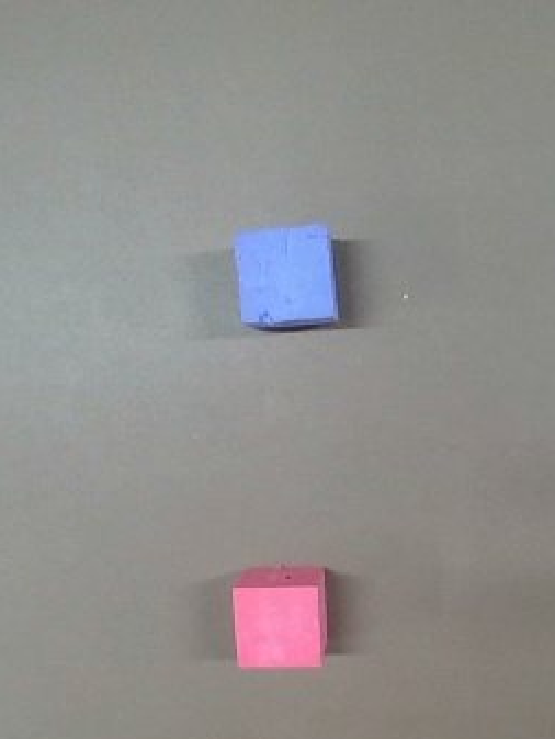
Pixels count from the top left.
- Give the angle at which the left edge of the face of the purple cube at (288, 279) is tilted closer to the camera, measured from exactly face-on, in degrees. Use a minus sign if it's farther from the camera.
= -5
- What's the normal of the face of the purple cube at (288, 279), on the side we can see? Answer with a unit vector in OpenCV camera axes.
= [-0.11, 0.01, -0.99]
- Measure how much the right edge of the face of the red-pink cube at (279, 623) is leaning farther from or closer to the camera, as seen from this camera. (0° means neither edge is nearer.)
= 8° closer
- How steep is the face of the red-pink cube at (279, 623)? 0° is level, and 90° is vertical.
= 1°
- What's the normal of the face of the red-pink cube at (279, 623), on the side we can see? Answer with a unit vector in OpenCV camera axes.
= [-0.13, 0.00, -0.99]
